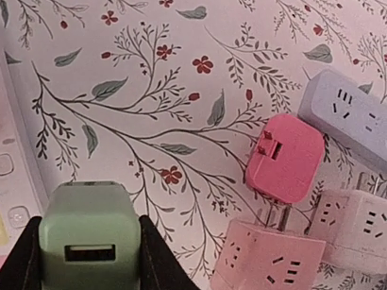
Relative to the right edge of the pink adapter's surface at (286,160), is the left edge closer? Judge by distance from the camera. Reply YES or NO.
YES
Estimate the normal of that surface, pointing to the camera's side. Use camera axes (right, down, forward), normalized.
[0.14, -0.10, -0.99]
